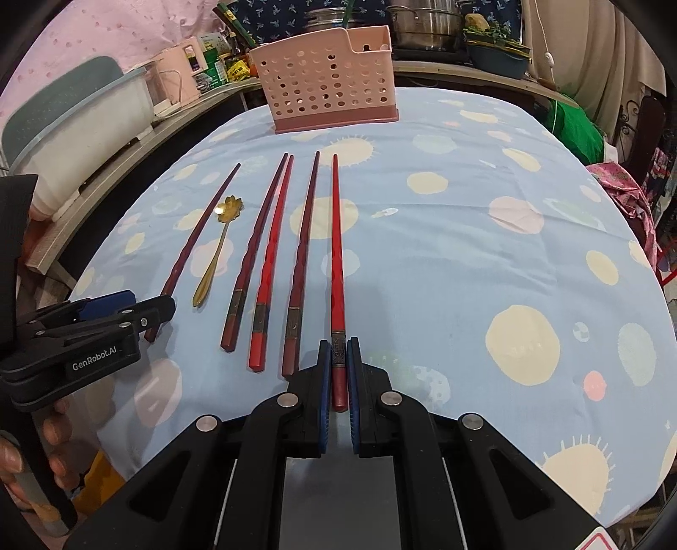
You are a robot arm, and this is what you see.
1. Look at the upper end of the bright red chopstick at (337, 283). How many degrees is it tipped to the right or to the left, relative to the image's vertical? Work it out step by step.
Ends: upper (335, 154); lower (339, 412)
Result: 1° left
